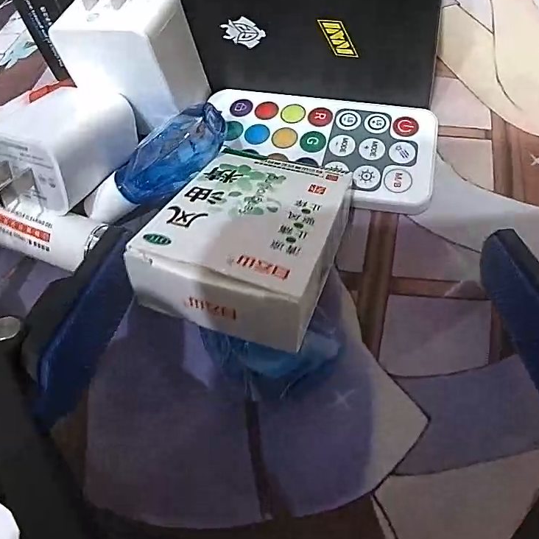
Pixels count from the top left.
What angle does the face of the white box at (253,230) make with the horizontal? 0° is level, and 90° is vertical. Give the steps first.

Normal (right, down, forward): x=0.01, y=-0.74, z=-0.67
Up: x=-0.18, y=-0.38, z=-0.91
Result: 27 degrees

